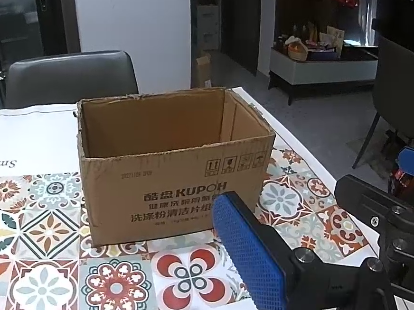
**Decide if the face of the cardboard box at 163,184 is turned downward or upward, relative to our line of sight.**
down

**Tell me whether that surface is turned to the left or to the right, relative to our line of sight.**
right

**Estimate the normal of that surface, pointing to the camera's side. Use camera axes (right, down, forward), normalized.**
[0.35, 0.59, -0.73]

